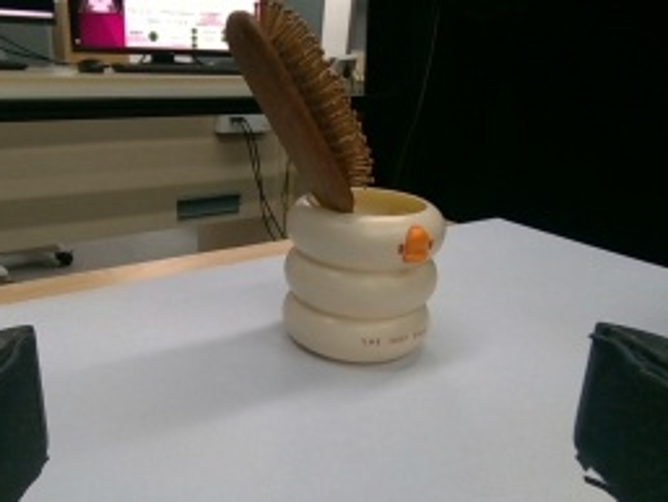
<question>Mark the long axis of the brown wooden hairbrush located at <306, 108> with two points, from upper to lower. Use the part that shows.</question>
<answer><248, 2> and <359, 206></answer>
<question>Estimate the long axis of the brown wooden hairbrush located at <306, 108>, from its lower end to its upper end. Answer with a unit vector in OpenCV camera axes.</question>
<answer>x=-0.47, y=-0.79, z=-0.39</answer>
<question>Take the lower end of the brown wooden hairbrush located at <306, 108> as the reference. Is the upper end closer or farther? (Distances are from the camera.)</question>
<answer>closer</answer>
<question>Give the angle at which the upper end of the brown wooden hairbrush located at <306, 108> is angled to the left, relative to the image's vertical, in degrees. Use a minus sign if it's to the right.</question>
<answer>29</answer>
